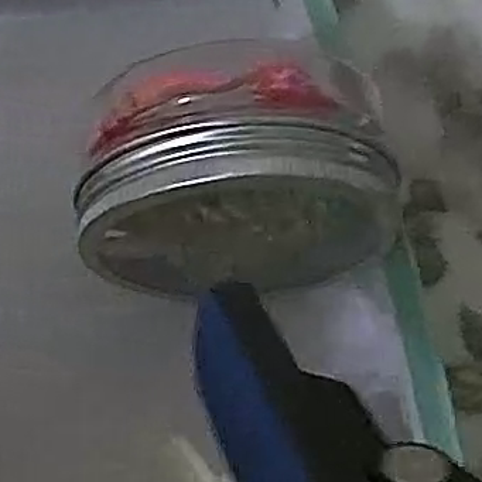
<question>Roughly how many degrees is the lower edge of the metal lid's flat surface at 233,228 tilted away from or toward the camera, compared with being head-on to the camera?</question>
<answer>62 degrees away from the camera</answer>
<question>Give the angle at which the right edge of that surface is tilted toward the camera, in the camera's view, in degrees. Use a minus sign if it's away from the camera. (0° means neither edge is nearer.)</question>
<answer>-5</answer>
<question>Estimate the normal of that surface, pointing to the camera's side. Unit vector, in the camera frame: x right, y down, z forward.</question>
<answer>(0.05, 0.89, -0.46)</answer>
